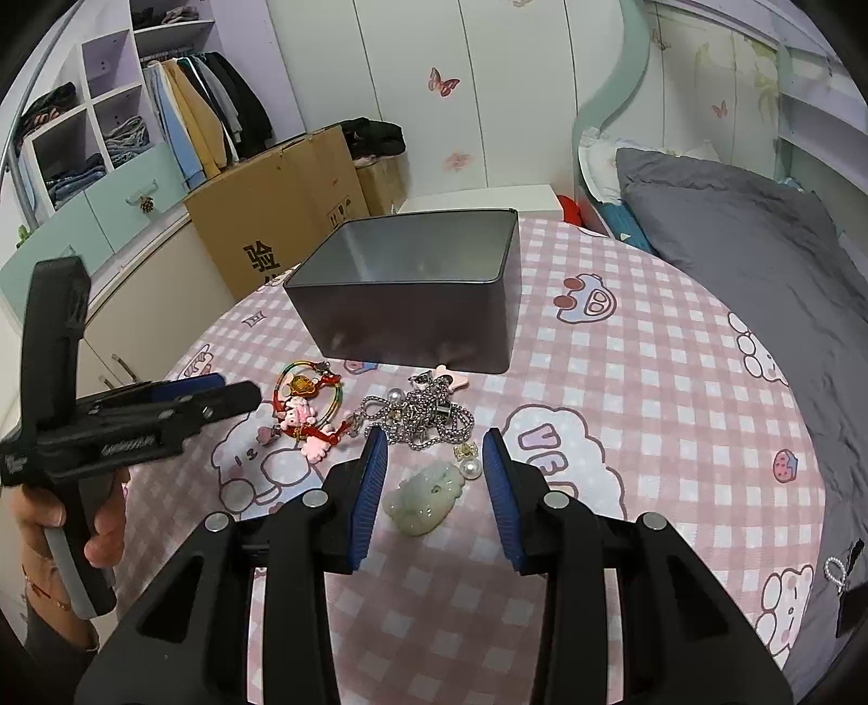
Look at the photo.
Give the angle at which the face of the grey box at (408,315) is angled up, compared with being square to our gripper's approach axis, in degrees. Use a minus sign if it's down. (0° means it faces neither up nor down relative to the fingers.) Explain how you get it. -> Normal (right, down, forward): x=-0.28, y=0.72, z=-0.64
Fingers: x=-0.01, y=-0.25, z=0.97
Result: -34
